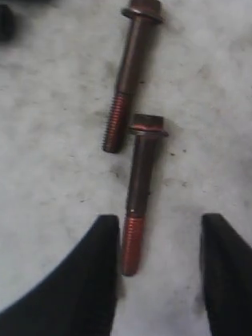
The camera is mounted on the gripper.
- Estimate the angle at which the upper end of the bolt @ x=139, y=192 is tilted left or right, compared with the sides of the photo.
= 9 deg right
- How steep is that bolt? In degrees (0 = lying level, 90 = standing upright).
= 5 deg
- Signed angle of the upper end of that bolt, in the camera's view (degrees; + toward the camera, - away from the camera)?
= 12
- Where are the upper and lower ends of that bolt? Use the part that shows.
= x=151, y=115 and x=126, y=275
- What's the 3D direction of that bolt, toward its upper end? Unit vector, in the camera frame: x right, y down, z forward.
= [0.15, -0.98, -0.15]
